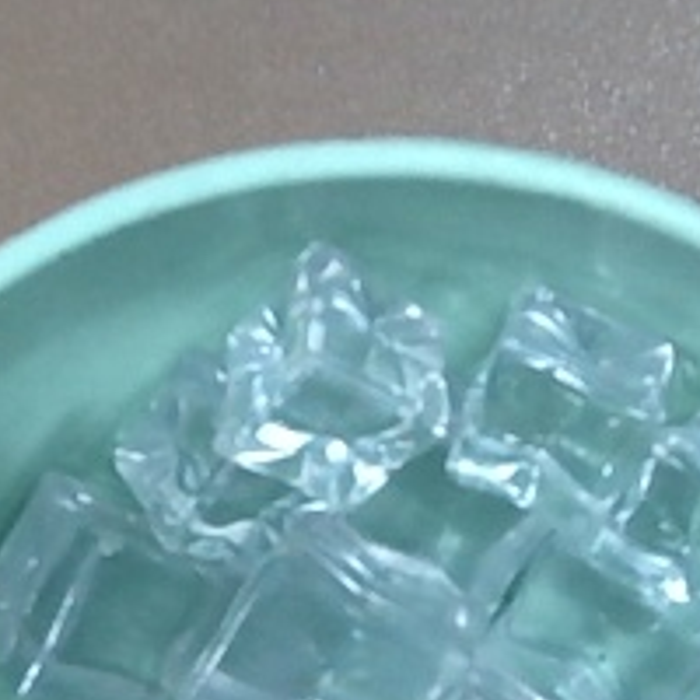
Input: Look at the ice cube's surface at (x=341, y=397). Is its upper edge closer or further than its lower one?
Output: Closer
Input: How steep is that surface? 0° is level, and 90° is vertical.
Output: 6°
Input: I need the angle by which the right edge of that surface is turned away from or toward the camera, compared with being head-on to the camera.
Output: Toward by 10°
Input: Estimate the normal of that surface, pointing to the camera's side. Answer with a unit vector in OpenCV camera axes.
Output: x=-0.16, y=0.11, z=-0.98
